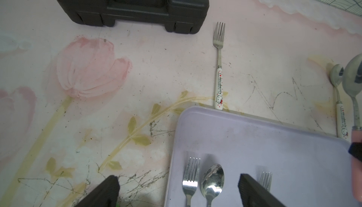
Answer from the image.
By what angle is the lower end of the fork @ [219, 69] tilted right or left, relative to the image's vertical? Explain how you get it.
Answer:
Ends: lower [219, 110]; upper [219, 21]
Result: 0 deg
